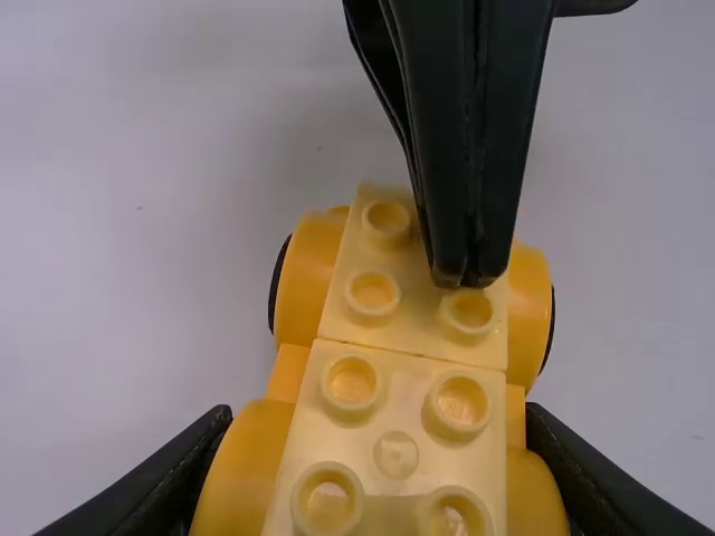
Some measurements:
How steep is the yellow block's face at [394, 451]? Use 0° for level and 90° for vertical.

5 deg

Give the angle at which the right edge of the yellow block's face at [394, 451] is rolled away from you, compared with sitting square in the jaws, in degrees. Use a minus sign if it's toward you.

3

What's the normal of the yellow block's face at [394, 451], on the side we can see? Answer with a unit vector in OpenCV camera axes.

(0.02, -0.50, -0.87)

